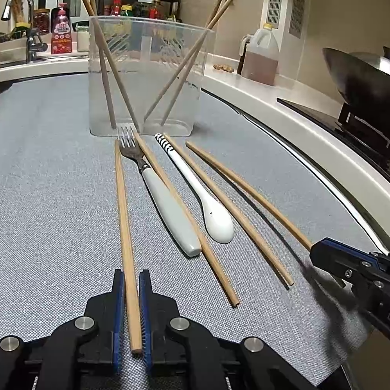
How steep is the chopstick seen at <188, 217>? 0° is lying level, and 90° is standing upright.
0°
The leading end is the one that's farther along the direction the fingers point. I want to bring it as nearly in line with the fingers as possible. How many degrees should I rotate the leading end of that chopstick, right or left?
turn it right by 16°
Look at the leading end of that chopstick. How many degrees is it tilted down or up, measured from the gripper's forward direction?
up by 28°
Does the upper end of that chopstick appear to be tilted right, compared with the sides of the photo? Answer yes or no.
no
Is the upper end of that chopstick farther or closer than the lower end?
farther
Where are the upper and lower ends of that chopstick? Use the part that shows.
<134, 132> and <238, 305>
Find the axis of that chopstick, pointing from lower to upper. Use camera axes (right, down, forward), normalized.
x=-0.43, y=-0.61, z=0.66
